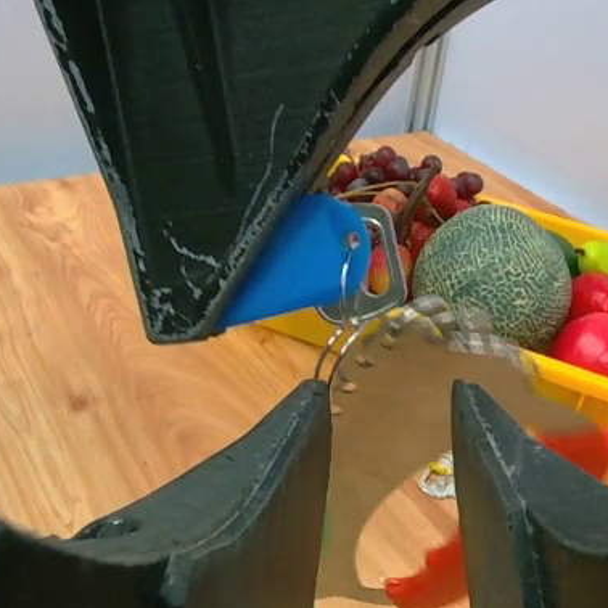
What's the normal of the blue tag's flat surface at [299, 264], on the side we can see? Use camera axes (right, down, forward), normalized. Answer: (-0.18, 0.22, -0.96)
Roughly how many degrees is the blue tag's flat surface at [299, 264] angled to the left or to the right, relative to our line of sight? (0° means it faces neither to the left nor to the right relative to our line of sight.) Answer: to the left by 11°
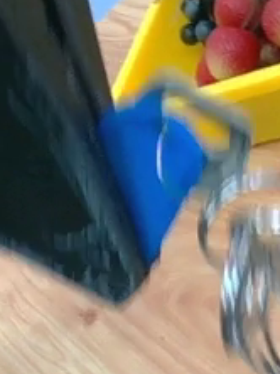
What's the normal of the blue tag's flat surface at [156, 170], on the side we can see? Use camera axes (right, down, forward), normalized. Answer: (-0.24, 0.54, -0.81)
